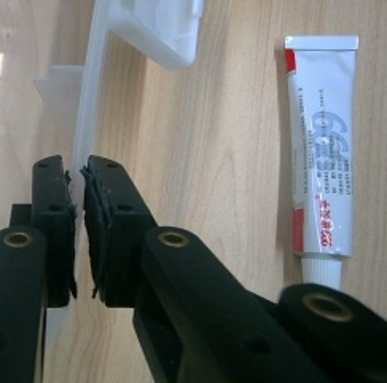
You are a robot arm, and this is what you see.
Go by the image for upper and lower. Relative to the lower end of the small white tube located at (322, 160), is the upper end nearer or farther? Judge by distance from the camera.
farther
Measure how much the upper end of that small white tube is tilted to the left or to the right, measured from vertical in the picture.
to the left by 1°
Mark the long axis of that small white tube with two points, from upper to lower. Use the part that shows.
(320, 29) and (324, 287)
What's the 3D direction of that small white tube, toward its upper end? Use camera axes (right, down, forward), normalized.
[0.06, -0.96, 0.26]
